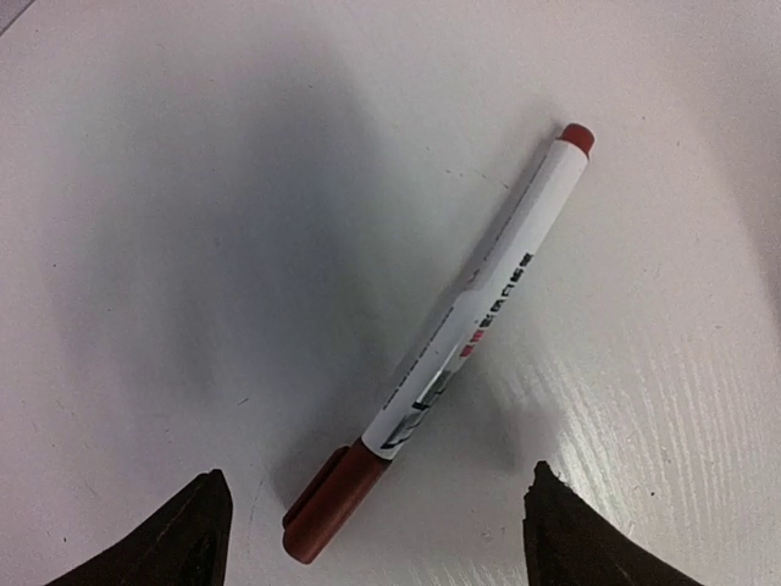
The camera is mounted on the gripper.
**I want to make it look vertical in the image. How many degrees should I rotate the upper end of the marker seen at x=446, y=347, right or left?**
turn it 35 deg left

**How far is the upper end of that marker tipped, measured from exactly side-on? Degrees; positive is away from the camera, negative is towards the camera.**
-3

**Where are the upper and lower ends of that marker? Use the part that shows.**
x=584, y=127 and x=289, y=554

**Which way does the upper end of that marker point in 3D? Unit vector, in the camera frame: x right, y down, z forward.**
x=0.56, y=-0.83, z=0.00

